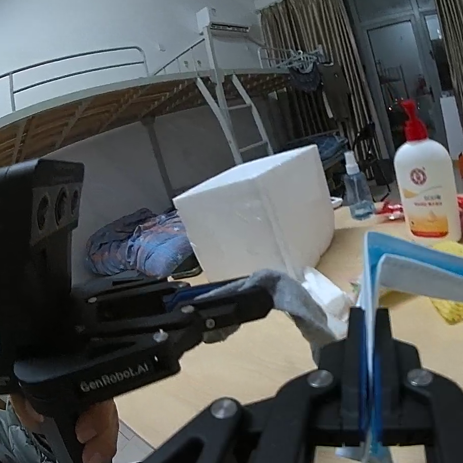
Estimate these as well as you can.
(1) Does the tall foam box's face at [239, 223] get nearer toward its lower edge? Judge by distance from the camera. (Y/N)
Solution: N
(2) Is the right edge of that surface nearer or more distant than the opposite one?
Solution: Nearer
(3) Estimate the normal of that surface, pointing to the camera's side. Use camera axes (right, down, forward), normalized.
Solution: [-0.59, 0.44, -0.68]
